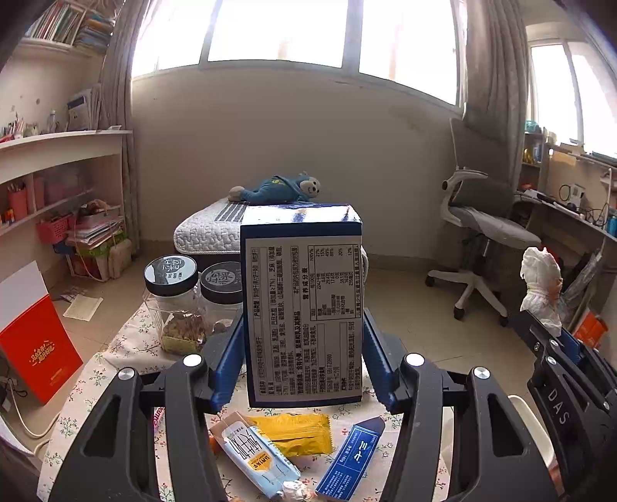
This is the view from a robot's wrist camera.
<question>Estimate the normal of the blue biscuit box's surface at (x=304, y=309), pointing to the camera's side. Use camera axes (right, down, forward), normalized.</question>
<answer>x=0.06, y=-0.10, z=-0.99</answer>
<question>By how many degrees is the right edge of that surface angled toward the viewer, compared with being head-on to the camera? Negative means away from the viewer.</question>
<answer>-2</answer>
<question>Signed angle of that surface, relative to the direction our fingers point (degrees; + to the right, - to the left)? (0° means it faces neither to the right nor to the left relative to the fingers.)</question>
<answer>1</answer>
